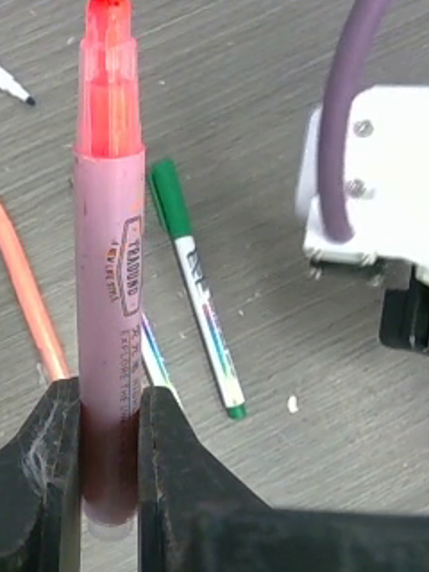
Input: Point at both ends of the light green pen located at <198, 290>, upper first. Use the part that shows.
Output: <157, 161> and <238, 419>
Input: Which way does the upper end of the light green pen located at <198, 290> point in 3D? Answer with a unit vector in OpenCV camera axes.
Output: x=-0.30, y=-0.95, z=0.00
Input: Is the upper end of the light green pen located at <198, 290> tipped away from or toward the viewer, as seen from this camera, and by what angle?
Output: 0°
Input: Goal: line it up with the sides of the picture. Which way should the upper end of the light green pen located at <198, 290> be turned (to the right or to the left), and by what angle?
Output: Turn it to the right by 17°
